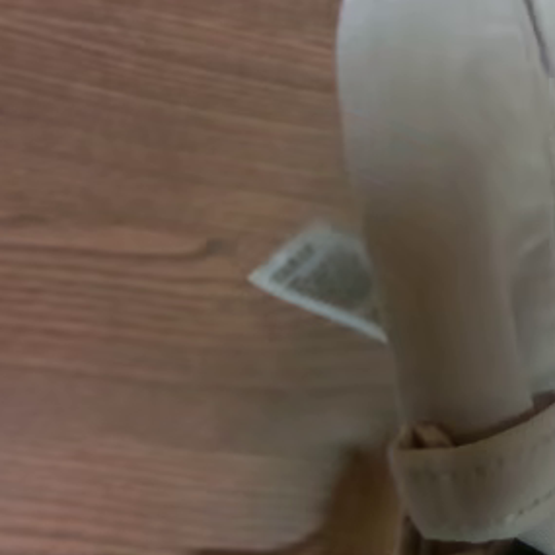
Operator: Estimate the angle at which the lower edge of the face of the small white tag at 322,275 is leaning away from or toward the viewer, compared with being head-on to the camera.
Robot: 9 degrees away from the viewer
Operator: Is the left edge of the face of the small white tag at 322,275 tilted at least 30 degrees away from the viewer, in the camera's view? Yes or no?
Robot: No
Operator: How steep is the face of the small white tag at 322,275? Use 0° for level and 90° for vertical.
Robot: 1 degree
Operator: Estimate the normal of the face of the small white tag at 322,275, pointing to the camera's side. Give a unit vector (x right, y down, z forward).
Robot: (-0.30, 0.15, -0.94)
